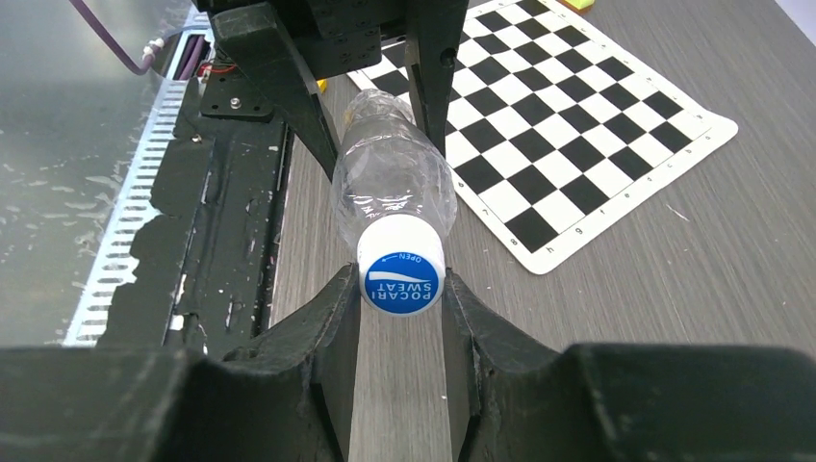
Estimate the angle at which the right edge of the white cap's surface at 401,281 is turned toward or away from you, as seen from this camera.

4° away.

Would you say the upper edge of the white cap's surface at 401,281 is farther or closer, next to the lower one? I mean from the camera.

Closer.

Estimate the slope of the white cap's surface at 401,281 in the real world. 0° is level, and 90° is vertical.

53°.

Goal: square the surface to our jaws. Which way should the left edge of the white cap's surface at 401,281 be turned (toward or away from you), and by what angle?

Turn it 4° away from me.

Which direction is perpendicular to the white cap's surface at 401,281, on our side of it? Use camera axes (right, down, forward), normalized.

x=0.07, y=0.38, z=-0.92

